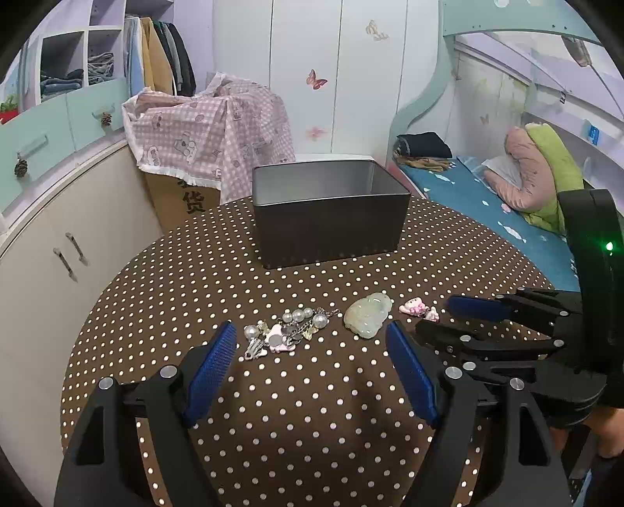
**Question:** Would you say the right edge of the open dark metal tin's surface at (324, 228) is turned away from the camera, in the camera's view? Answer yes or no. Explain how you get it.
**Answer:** Normal (right, down, forward): [0.21, 0.64, -0.74]
Result: yes

